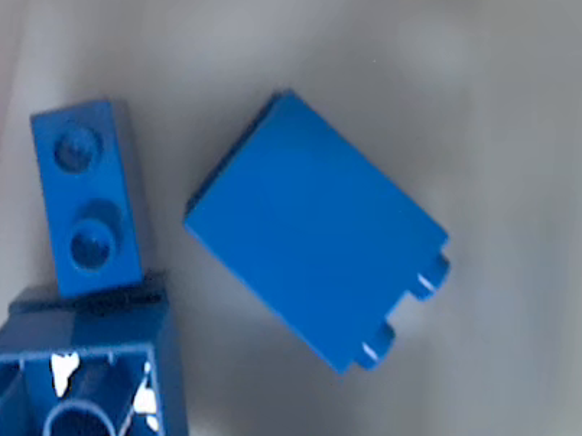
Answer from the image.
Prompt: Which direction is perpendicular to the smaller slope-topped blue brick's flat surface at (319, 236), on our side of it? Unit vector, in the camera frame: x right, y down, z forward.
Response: (0.08, 0.11, -0.99)

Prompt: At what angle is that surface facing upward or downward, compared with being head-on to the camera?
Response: downward by 7°

